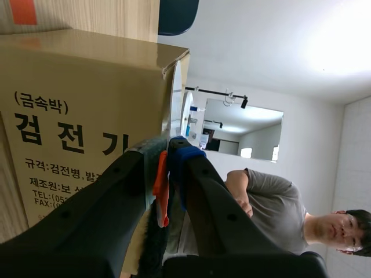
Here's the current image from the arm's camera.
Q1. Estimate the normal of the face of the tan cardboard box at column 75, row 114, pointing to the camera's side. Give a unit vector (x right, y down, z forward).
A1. x=-0.14, y=0.46, z=-0.88

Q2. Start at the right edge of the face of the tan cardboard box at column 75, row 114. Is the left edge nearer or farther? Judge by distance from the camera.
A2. farther

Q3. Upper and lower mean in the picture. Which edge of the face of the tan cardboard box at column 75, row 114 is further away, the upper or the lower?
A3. lower

